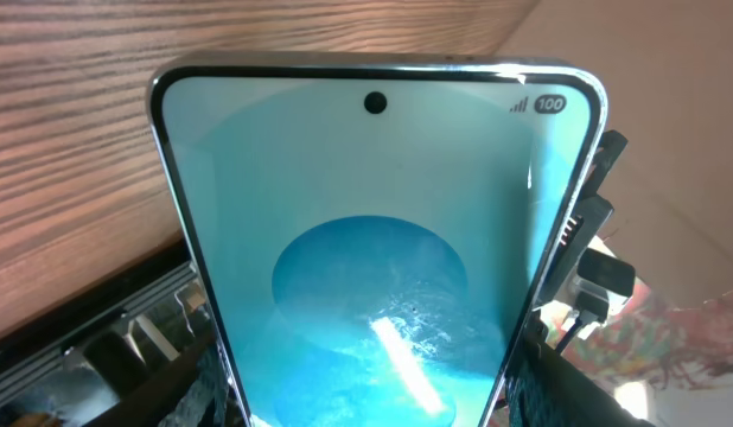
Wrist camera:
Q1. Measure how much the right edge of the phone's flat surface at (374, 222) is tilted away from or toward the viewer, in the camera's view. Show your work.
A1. Normal (right, down, forward): x=-0.02, y=0.49, z=-0.87
Result: 0 degrees

